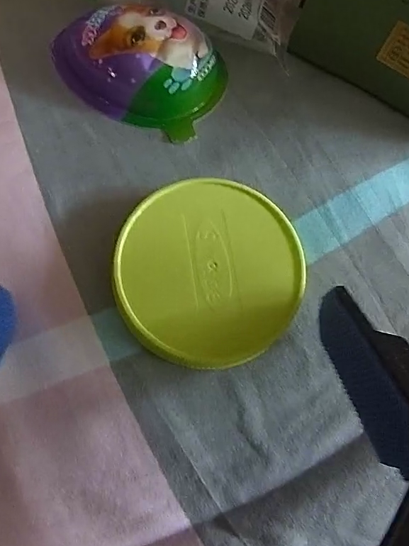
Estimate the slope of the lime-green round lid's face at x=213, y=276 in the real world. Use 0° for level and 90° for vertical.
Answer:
1°
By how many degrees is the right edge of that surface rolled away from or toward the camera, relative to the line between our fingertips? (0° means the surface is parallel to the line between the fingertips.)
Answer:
away by 3°
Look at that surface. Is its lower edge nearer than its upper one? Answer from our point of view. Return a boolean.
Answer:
true
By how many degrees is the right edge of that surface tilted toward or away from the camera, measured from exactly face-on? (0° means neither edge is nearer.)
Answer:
away by 11°
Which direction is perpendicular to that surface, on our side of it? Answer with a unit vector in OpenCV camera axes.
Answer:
[0.16, -0.27, -0.95]
